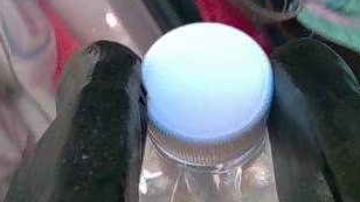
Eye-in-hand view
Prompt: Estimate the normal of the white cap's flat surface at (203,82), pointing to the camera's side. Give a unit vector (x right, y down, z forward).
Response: [-0.12, -0.51, -0.85]

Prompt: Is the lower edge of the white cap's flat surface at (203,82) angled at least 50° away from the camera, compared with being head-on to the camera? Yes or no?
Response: no

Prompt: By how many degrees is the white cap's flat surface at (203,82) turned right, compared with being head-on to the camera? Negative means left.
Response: -5

